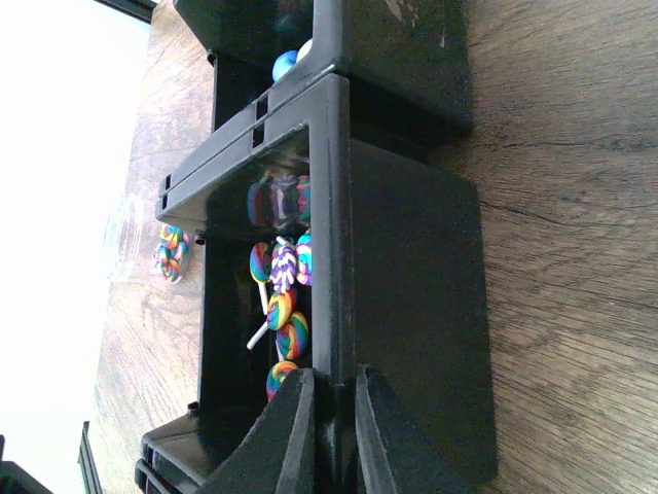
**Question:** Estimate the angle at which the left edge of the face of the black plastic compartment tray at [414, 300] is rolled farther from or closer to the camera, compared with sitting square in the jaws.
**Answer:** 43 deg closer to the camera

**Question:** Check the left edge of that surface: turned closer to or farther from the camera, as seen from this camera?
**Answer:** Closer to the camera

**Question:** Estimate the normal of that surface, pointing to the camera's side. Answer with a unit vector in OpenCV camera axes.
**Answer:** x=0.68, y=-0.12, z=-0.72

